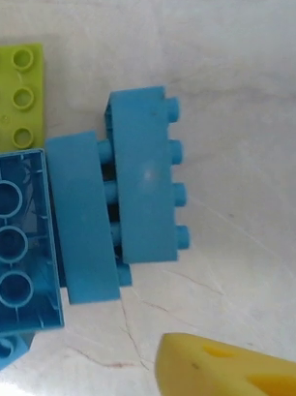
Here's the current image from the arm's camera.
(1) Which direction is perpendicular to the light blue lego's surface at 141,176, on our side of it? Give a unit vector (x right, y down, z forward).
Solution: [0.19, -0.02, -0.98]
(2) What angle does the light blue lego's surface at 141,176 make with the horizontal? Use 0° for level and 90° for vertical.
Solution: 1 degree.
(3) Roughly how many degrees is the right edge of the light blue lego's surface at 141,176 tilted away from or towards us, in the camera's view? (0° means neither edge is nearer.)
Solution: 10 degrees away.
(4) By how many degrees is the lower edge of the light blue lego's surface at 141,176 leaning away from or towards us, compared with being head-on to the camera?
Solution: 4 degrees towards.
